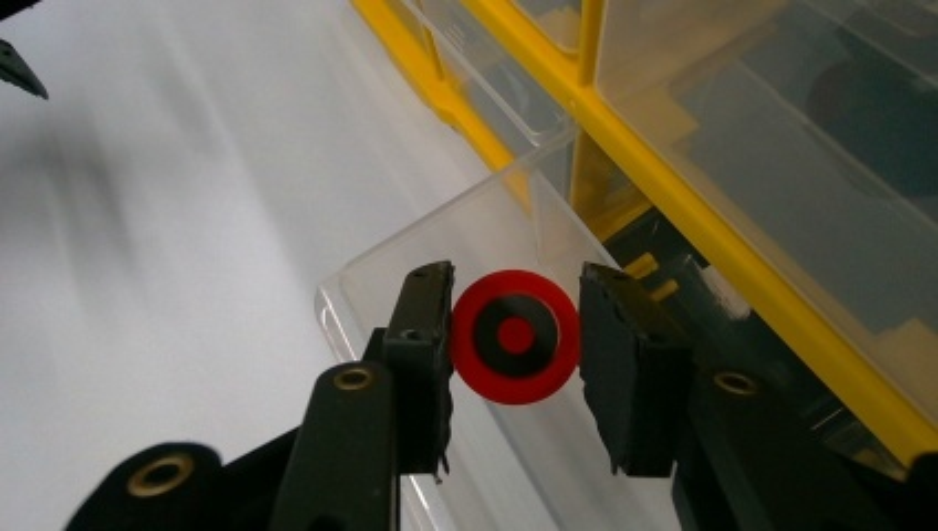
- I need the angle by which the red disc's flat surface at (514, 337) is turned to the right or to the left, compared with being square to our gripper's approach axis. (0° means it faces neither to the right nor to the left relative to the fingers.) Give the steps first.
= Normal (right, down, forward): x=0.01, y=-0.20, z=-0.98
Fingers: x=-0.01, y=-0.29, z=0.96
Result: 0 degrees
